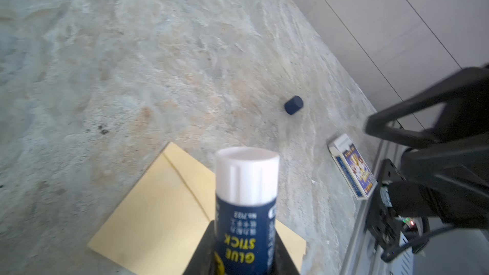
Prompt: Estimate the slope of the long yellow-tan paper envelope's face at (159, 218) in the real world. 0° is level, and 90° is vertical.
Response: 1 degree

